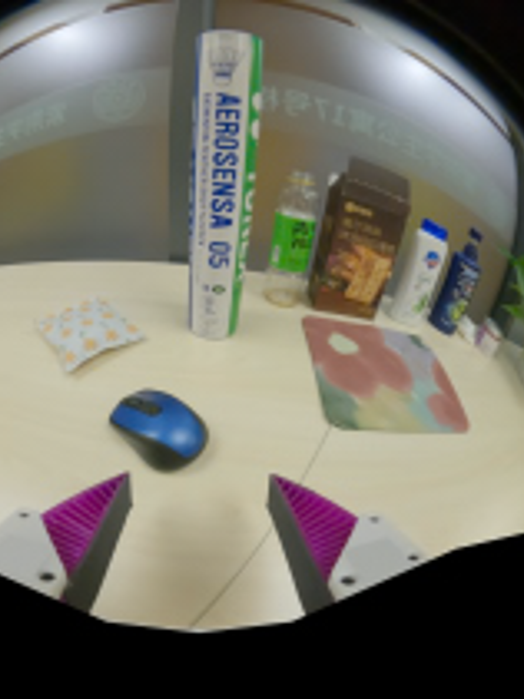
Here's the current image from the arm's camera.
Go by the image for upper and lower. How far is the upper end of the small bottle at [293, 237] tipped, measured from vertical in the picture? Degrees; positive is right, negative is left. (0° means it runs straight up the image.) 11
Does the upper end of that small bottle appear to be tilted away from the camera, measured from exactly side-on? no
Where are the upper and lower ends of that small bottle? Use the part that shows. [304, 172] and [279, 304]
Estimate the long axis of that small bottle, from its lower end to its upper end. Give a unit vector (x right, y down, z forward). x=0.19, y=-0.78, z=-0.60
